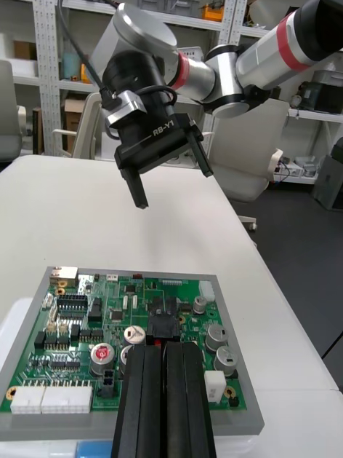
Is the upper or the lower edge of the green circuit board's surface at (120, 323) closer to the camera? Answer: lower
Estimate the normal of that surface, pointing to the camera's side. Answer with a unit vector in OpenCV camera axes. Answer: [0.14, -0.85, -0.51]
